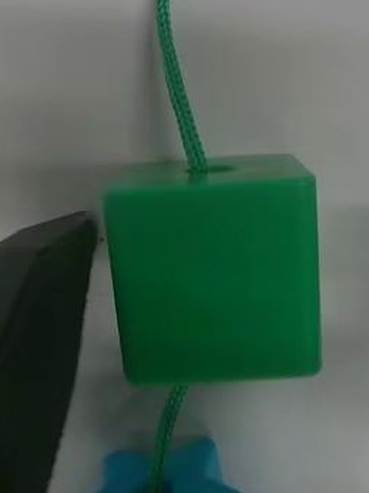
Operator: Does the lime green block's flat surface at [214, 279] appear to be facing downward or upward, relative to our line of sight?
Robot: Down
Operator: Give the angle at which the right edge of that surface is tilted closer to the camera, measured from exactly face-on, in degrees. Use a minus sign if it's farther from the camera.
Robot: 0
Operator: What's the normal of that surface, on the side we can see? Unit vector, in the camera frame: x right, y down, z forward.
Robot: [-0.05, 0.30, -0.95]
